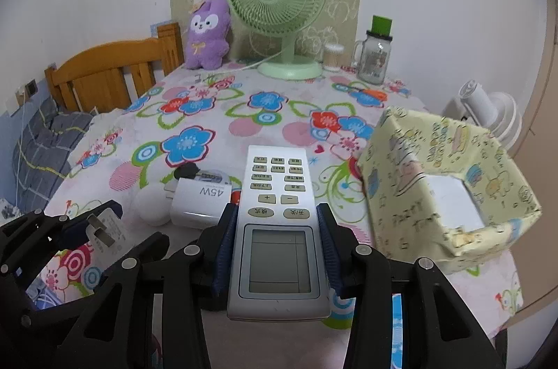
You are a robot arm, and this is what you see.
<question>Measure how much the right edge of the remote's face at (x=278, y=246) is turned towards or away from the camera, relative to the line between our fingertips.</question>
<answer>away by 2°</answer>
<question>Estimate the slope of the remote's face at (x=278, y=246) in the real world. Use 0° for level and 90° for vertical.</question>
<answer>3°</answer>
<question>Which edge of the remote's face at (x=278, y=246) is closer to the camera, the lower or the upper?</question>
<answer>lower</answer>
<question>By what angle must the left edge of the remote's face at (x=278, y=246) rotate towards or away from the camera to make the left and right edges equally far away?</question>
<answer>turn it away from the camera by 3°</answer>
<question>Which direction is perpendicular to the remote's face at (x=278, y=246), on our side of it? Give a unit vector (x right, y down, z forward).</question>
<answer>x=0.04, y=-0.68, z=-0.73</answer>
